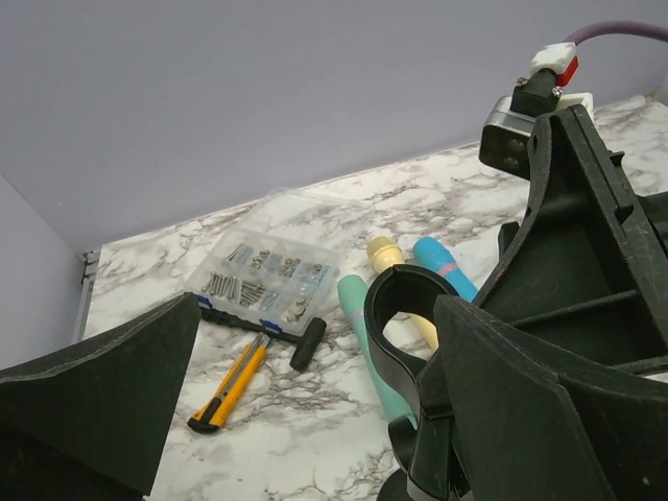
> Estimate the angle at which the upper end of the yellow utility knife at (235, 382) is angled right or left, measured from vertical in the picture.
right by 33 deg
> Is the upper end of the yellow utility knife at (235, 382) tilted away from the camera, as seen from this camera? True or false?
true
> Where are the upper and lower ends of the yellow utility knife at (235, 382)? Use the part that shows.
(266, 335) and (201, 434)
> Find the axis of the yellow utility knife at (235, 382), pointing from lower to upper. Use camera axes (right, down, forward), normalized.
(0.43, -0.69, 0.58)
